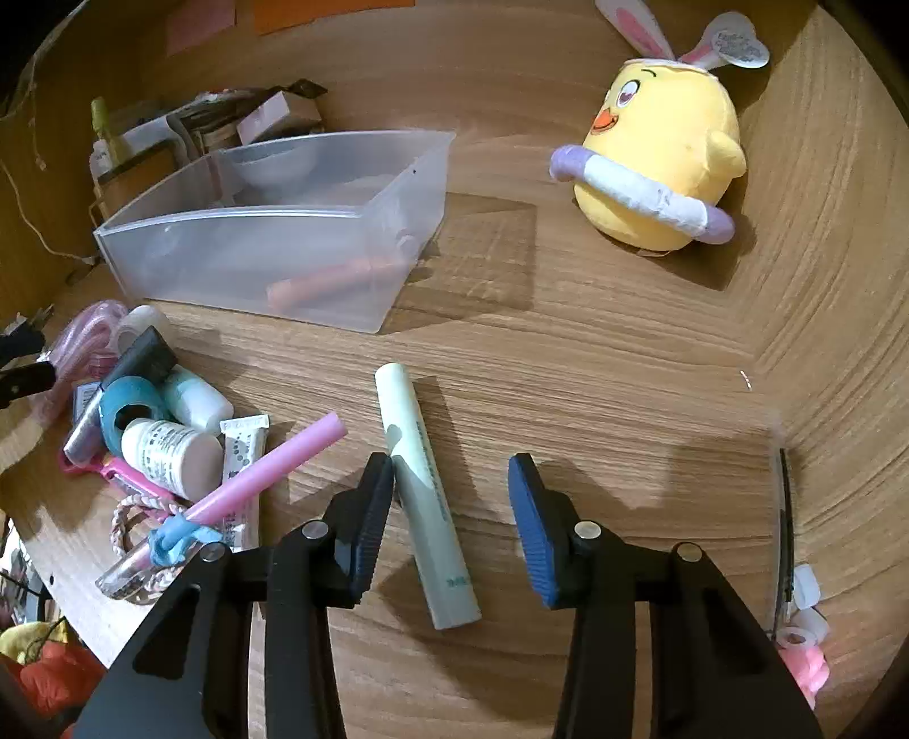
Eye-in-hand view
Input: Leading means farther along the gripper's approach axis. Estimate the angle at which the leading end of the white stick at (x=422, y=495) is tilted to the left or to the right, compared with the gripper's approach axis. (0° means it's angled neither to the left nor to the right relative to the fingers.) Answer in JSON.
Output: {"direction": "left", "degrees": 19}
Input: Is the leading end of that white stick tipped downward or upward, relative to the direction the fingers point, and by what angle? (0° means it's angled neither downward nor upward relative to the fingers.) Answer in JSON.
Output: {"direction": "up", "degrees": 36}
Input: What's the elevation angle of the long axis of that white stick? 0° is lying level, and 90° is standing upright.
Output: 0°
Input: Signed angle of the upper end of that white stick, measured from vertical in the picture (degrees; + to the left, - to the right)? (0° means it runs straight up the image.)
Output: 15
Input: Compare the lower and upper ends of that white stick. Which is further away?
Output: Upper
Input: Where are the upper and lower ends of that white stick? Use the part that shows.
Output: (x=389, y=363) and (x=460, y=625)
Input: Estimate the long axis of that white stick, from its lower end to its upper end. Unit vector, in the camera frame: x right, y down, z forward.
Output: [-0.28, -0.73, 0.62]
